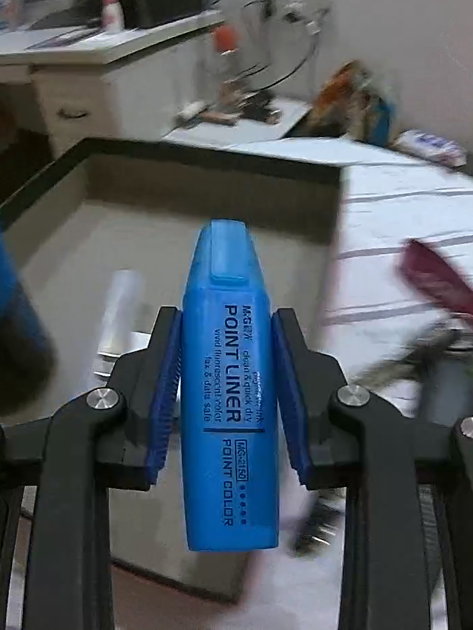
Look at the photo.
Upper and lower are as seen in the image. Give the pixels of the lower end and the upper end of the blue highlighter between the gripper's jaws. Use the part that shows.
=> (231,552) and (221,219)
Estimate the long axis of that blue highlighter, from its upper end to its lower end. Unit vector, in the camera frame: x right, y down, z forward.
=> (0.04, 0.90, -0.43)
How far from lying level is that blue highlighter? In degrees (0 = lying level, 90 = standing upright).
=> 14 degrees
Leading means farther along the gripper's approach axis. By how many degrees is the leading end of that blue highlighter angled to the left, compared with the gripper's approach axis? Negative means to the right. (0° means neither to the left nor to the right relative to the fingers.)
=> 2
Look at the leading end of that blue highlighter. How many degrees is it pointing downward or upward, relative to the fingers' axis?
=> up by 36 degrees
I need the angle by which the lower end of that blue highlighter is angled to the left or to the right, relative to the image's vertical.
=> right by 2 degrees
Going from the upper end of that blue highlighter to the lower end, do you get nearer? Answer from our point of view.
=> yes
